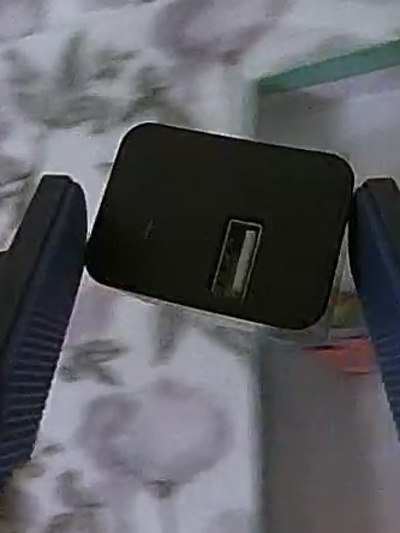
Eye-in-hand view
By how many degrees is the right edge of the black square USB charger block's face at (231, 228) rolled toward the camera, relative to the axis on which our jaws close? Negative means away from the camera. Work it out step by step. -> Normal (right, down, forward): [-0.15, 0.05, -0.99]
Line between the fingertips: [1.00, 0.00, -0.01]
Result: 8
